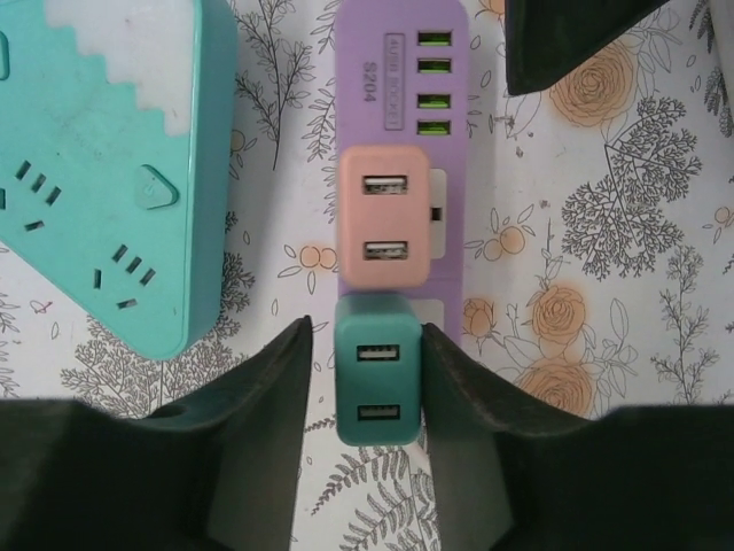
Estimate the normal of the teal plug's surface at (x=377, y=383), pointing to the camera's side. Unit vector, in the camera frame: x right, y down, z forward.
(0.09, 0.13, -0.99)
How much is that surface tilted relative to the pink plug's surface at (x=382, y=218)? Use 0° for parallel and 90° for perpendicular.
2 degrees
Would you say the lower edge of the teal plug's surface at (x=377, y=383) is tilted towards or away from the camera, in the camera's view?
away
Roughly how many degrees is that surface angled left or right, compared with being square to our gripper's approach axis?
8 degrees right
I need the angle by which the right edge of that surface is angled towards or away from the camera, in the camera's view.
7 degrees away
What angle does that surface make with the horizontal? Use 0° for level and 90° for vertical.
2 degrees
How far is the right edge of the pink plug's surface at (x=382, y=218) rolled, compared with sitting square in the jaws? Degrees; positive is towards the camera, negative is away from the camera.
-7
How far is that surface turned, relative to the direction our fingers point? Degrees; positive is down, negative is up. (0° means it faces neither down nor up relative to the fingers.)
-42
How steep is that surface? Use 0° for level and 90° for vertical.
3 degrees
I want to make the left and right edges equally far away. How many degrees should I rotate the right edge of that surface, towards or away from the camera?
turn it 9 degrees towards the camera
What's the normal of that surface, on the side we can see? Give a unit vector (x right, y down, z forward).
(0.12, 0.14, -0.98)
